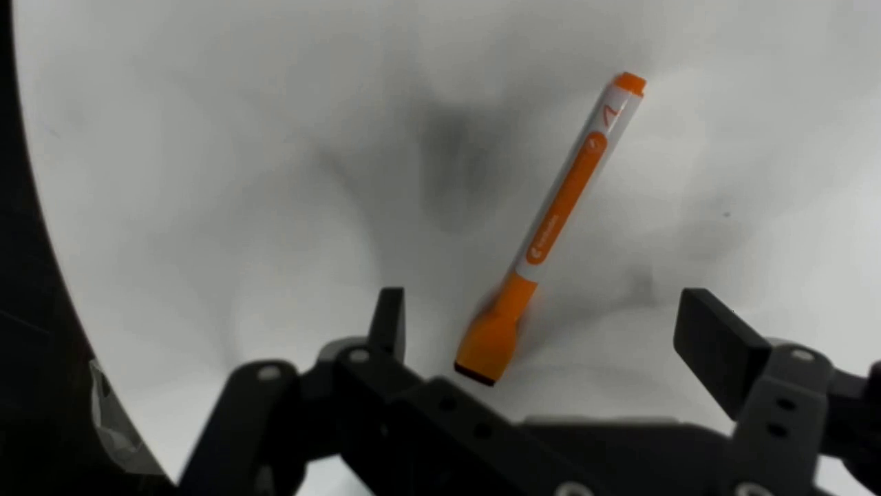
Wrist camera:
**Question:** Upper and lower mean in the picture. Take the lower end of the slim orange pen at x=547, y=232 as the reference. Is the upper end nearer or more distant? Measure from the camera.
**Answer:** Nearer

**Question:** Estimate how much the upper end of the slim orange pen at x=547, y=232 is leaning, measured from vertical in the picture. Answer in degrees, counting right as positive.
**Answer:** 28

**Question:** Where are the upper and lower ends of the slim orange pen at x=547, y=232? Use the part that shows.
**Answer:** x=631, y=74 and x=469, y=378

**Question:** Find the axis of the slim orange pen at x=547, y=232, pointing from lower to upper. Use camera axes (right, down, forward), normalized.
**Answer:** x=0.42, y=-0.87, z=-0.25

